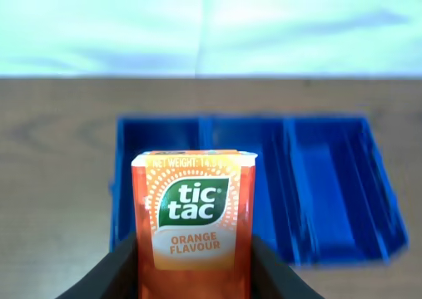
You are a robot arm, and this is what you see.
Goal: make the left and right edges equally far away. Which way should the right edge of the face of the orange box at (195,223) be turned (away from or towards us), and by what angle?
turn it towards us by 2 degrees
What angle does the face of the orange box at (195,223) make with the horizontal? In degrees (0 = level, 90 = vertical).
28 degrees
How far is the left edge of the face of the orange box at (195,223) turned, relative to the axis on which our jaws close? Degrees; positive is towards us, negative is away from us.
5
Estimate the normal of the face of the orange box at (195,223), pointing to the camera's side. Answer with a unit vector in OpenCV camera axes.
(0.09, 0.06, -0.99)
